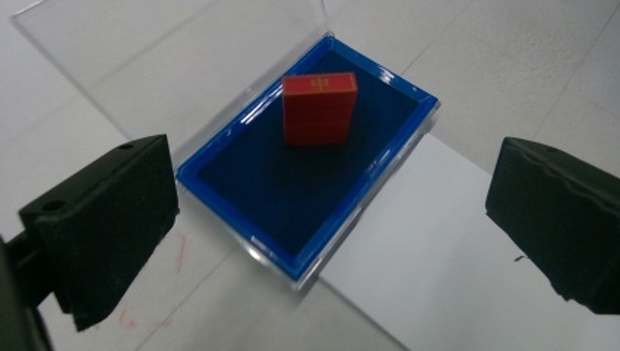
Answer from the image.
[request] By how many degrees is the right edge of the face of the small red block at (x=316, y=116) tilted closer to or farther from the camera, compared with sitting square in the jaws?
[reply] 2 degrees farther
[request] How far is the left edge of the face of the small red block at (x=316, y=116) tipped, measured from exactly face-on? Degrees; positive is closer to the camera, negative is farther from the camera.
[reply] 5
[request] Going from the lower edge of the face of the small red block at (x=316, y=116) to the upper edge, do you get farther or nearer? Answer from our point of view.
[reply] Nearer
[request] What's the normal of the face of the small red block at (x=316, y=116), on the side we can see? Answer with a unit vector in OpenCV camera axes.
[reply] (0.04, 0.90, -0.44)
